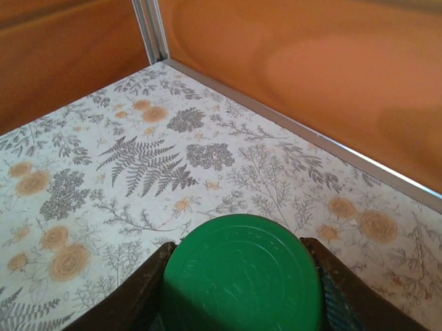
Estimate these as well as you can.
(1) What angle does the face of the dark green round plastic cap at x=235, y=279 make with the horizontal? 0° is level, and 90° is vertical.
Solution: 7 deg
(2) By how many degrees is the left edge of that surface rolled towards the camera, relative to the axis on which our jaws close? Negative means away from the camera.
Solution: -4
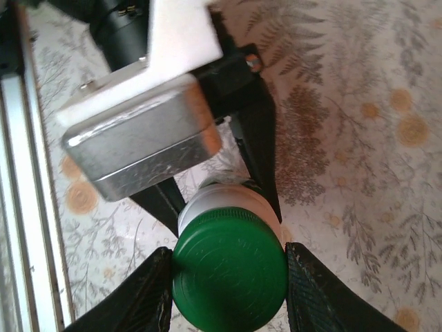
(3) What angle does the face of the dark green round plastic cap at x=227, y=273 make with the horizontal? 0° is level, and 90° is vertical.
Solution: 9 deg
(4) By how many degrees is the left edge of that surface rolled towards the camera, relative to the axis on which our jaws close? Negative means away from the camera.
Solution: -1
